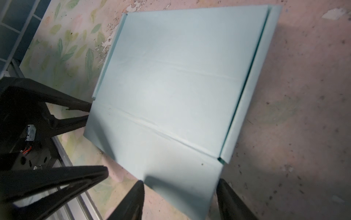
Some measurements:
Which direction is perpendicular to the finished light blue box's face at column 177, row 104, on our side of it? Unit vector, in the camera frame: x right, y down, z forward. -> x=-0.42, y=-0.18, z=-0.89
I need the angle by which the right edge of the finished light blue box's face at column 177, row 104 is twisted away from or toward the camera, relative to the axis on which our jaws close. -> 24° toward the camera.
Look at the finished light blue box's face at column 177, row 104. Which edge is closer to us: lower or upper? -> The lower edge.
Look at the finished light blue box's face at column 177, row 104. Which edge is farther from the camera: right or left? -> The left edge.
